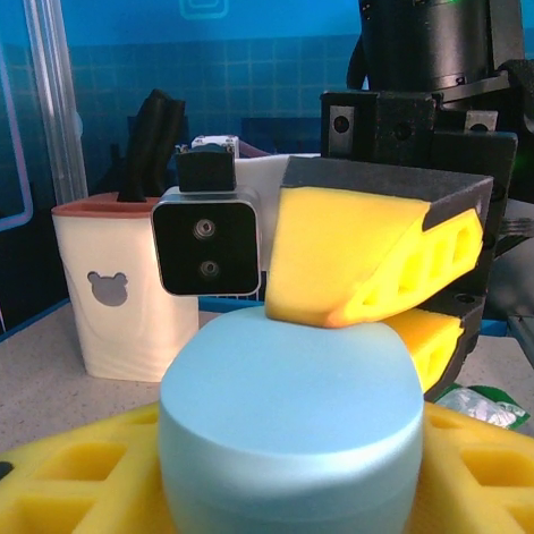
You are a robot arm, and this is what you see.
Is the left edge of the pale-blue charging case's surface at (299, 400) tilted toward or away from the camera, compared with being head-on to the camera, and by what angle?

Toward by 3 degrees.

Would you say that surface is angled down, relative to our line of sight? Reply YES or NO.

NO

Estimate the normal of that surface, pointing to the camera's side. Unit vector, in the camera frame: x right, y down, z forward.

[0.00, -0.95, -0.32]

